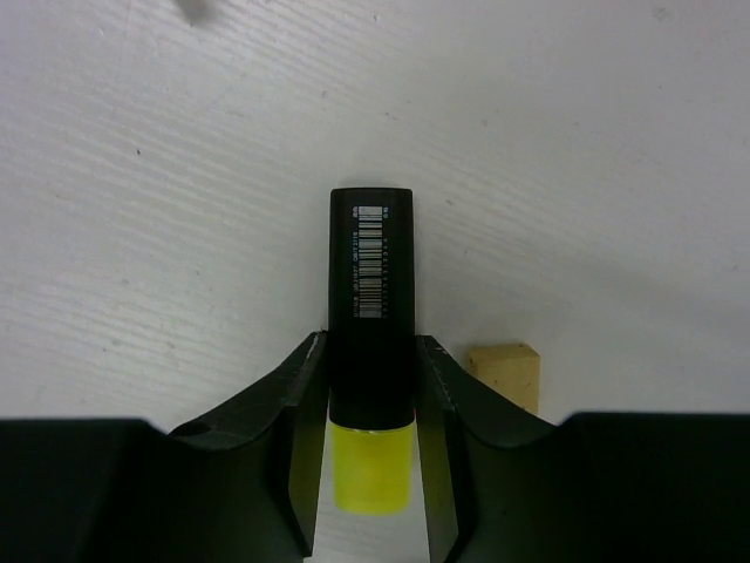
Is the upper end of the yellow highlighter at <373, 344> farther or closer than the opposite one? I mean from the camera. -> Closer
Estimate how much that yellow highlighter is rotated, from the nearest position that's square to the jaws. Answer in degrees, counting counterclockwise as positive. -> -1
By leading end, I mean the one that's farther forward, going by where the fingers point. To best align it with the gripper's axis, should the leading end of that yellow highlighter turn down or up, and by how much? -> Turn it 50° down
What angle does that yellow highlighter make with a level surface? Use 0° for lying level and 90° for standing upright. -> 5°
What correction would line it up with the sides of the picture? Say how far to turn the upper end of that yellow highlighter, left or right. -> 0°
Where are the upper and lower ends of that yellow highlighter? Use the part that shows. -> <374, 188> and <372, 514>
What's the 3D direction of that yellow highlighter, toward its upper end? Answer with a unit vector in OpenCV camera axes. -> [0.01, -0.99, -0.17]
